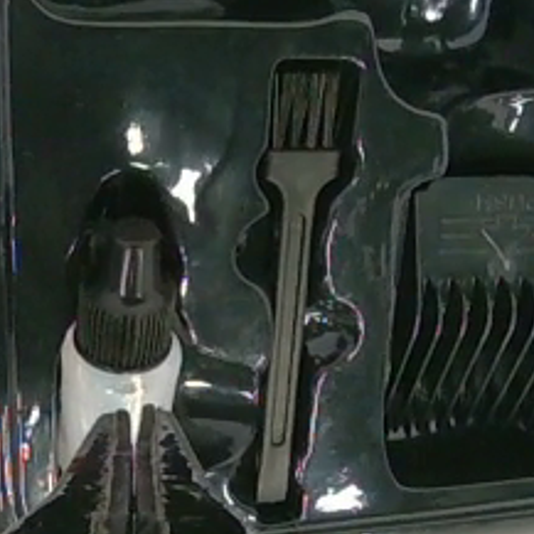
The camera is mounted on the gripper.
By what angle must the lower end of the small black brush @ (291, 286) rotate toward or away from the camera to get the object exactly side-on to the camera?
turn it toward the camera by 20 degrees
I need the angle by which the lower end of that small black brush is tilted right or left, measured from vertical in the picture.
left by 5 degrees
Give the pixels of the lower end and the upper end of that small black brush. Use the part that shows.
(271, 504) and (312, 63)
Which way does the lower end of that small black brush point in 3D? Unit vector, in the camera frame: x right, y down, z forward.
(-0.08, 0.95, 0.30)
